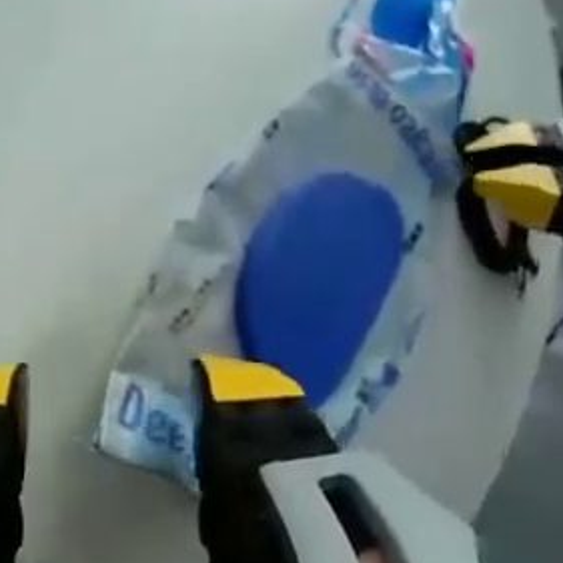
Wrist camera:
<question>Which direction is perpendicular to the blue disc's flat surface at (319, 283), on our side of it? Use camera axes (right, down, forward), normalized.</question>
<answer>[0.58, -0.02, -0.82]</answer>
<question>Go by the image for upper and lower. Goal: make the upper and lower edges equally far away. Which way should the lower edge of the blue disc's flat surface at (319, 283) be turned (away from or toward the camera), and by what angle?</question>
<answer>turn it 2 deg away from the camera</answer>
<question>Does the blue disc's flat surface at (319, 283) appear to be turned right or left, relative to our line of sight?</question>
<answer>right</answer>
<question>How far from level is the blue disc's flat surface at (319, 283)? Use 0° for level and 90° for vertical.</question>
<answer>1 deg</answer>
